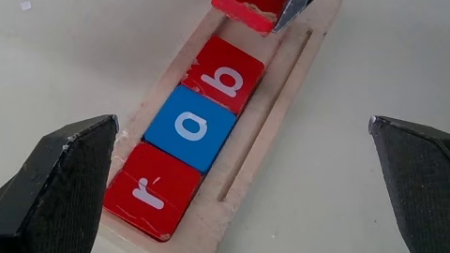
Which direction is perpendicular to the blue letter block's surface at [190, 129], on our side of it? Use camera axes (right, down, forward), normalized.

x=0.16, y=-0.35, z=-0.92

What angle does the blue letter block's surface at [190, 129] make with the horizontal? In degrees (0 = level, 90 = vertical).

2 degrees

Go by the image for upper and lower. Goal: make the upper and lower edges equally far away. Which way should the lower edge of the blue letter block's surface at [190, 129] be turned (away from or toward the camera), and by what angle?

Turn it away from the camera by 20 degrees

